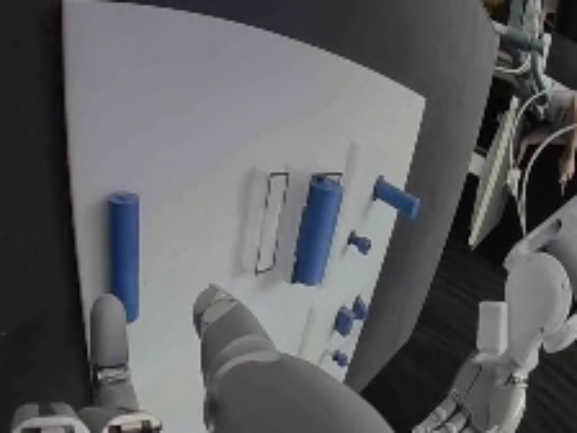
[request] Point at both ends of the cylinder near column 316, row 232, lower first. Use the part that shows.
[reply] column 304, row 285 and column 328, row 178
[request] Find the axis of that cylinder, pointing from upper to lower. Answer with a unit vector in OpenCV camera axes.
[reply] x=-0.21, y=0.92, z=0.32
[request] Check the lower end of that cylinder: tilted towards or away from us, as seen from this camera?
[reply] away from us
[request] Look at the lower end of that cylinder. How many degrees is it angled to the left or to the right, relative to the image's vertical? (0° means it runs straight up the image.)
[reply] to the left by 13 degrees
